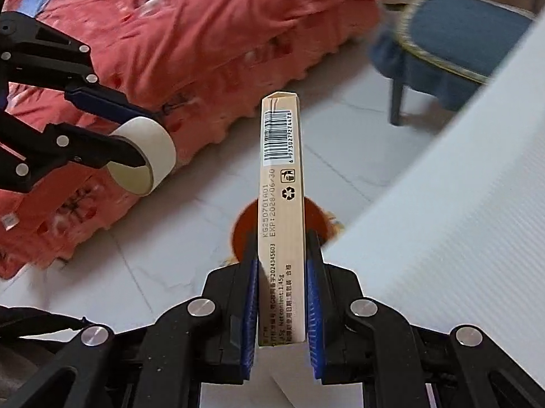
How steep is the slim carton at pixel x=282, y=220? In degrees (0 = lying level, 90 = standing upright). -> 5°
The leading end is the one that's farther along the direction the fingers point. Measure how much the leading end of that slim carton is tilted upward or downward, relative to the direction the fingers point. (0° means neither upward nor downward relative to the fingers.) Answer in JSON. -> {"direction": "up", "degrees": 45}
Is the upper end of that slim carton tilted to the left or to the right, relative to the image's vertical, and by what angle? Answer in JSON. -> {"direction": "none", "degrees": 0}
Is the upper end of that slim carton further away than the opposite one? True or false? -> true
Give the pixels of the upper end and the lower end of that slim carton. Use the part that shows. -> x=282, y=92 and x=282, y=348
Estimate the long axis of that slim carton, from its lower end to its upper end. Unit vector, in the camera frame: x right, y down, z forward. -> [0.01, -0.92, 0.38]
